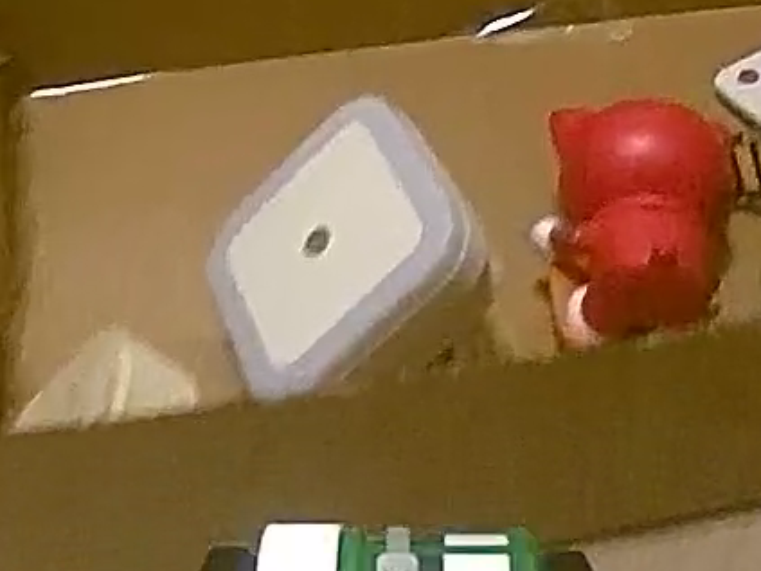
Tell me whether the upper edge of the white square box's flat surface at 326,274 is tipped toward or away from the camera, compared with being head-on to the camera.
away
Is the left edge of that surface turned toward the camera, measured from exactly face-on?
no
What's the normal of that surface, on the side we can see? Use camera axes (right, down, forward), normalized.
x=-0.61, y=-0.43, z=-0.67
